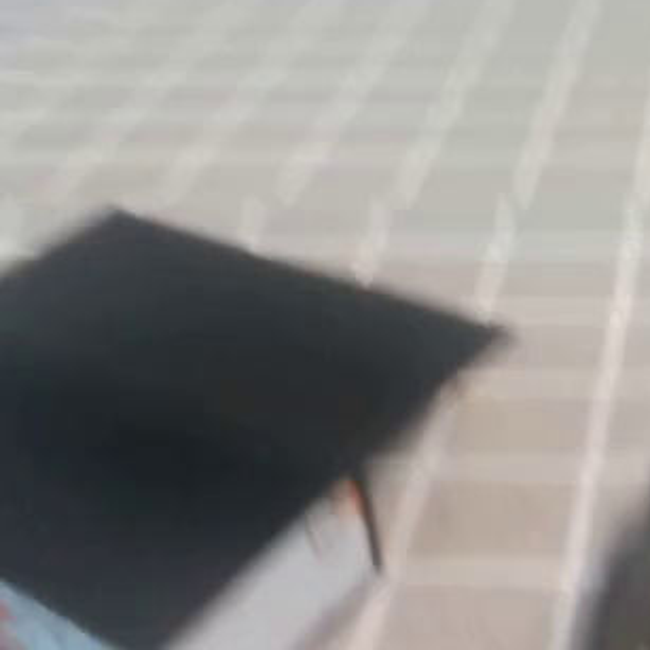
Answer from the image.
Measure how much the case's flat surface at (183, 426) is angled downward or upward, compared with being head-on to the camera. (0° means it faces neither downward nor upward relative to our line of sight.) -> up by 51 deg
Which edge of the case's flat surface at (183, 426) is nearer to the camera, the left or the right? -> right
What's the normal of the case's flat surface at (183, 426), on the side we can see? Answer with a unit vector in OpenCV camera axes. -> [-0.19, -0.80, -0.57]
